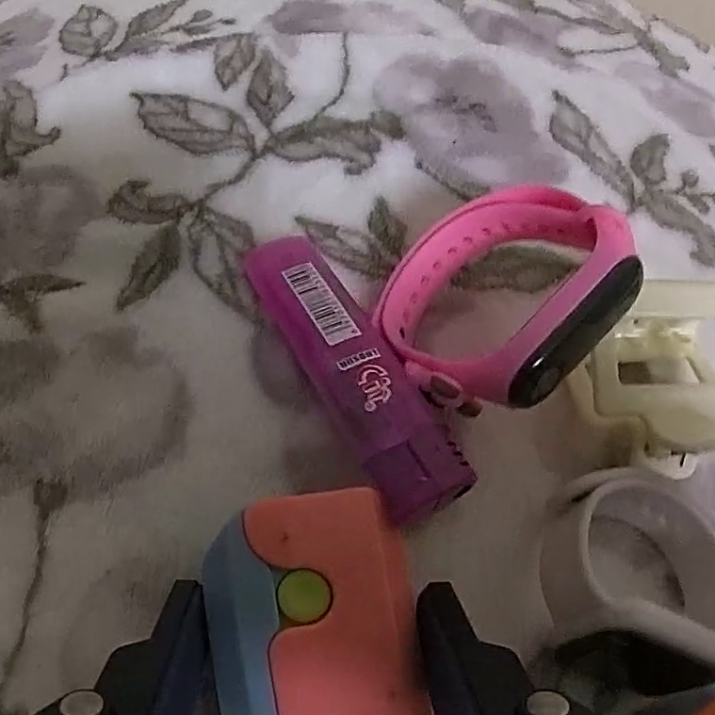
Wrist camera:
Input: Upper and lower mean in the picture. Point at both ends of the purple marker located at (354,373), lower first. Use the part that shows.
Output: (441,508) and (265,240)
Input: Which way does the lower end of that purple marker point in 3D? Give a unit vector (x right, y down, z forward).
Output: x=0.51, y=0.77, z=-0.38
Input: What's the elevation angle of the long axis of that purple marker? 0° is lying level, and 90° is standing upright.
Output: 4 degrees
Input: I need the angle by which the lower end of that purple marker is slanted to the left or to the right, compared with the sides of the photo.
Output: 33 degrees right
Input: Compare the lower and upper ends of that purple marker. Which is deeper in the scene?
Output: Upper
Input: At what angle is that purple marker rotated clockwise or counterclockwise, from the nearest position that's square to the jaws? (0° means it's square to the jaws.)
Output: 34 degrees CCW
